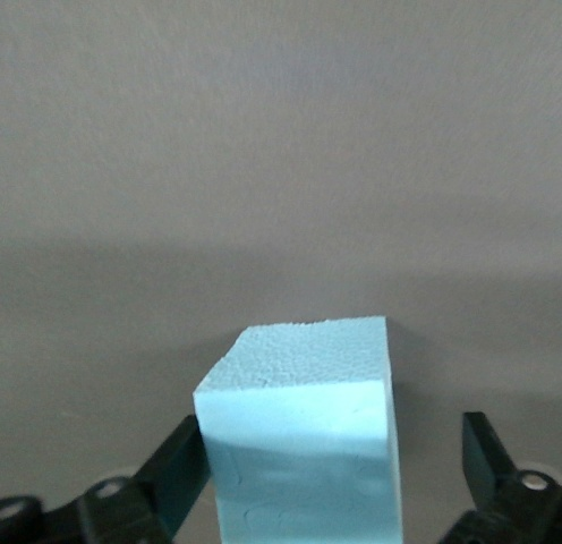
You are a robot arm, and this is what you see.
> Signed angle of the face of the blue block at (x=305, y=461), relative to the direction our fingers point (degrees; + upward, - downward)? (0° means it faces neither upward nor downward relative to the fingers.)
-7
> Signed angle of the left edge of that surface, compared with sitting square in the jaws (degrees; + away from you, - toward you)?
2
